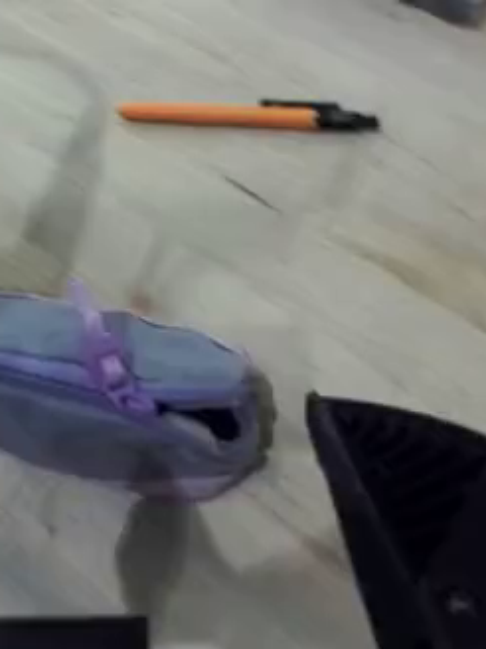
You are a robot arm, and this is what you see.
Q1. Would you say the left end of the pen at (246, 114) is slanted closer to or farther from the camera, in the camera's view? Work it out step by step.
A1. Ends: left (119, 112); right (379, 117)
Axis, right to left (right, down, forward): [-0.98, -0.10, 0.15]
Result: farther

